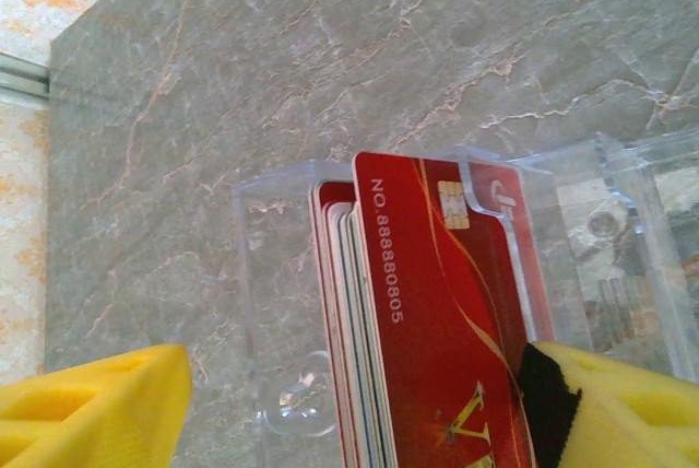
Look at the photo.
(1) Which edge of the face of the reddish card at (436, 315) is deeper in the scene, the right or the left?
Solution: The right edge.
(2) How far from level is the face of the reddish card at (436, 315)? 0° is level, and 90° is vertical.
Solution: 65 degrees.
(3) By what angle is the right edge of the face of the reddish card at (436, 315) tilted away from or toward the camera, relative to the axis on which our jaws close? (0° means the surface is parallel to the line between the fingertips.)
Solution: 30 degrees away from the camera.
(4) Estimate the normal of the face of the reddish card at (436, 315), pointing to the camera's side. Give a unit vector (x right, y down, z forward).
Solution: [0.49, -0.16, -0.86]
